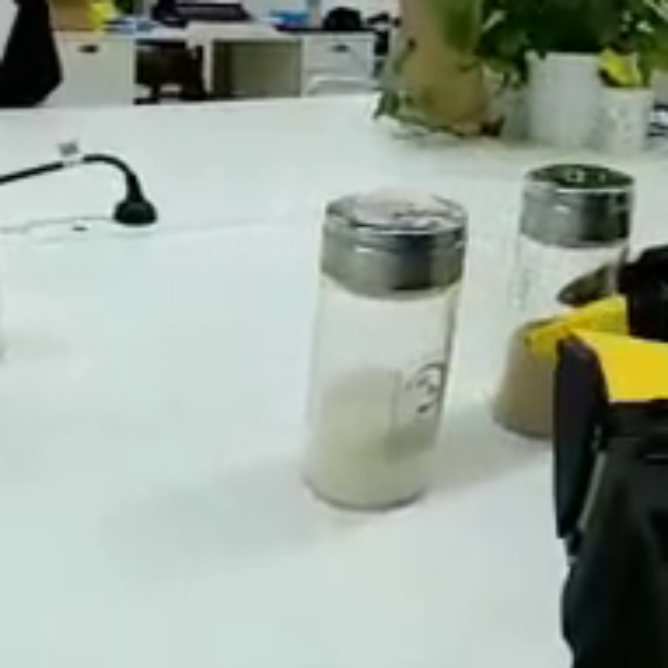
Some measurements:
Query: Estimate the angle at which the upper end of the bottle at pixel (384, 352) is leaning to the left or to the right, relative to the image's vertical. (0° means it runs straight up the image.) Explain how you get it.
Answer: Ends: upper (401, 193); lower (360, 508)
Result: right by 7°
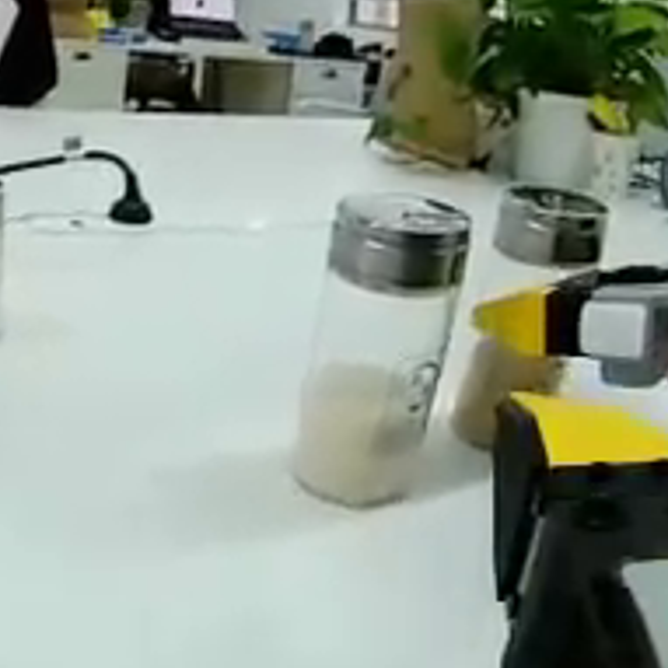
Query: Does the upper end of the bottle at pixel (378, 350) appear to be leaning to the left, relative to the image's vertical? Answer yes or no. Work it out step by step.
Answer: Ends: upper (408, 195); lower (340, 503)
Result: no
